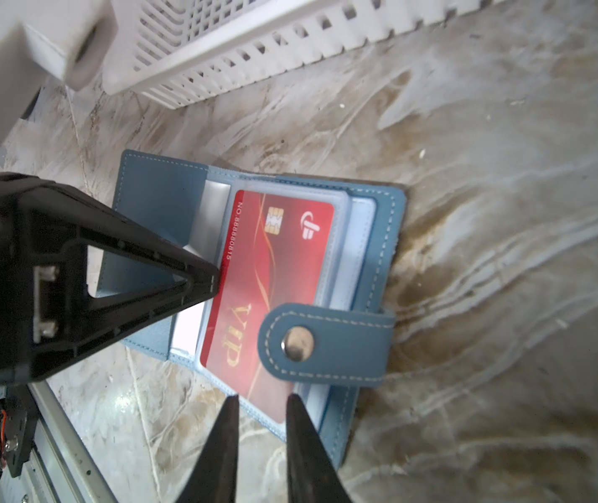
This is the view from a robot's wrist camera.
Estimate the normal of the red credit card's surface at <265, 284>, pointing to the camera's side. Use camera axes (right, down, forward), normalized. (-0.47, -0.09, -0.88)
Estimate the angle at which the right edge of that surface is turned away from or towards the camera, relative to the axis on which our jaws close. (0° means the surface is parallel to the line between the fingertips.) 36 degrees towards the camera
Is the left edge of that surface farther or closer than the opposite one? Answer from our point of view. farther
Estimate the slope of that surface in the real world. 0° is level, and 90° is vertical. 0 degrees
